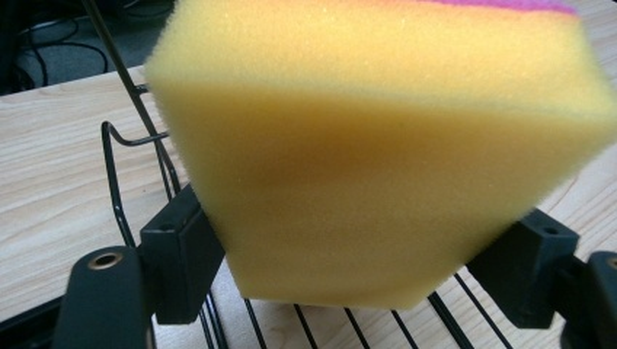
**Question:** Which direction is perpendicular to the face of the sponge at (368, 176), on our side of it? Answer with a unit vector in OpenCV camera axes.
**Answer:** [-0.08, 0.79, -0.60]

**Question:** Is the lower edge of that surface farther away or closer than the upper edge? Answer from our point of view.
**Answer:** farther away

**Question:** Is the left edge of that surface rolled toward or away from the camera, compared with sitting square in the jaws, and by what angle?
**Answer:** away from the camera by 4°

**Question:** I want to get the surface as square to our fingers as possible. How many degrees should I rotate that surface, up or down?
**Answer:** turn it up by 35°

